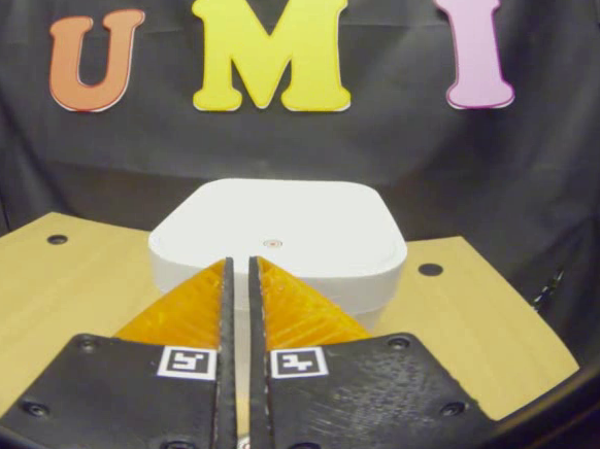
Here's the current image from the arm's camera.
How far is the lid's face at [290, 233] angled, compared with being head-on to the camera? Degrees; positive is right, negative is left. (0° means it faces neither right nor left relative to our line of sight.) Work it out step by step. Normal (right, down, forward): x=0.05, y=-0.88, z=-0.48
Result: 5
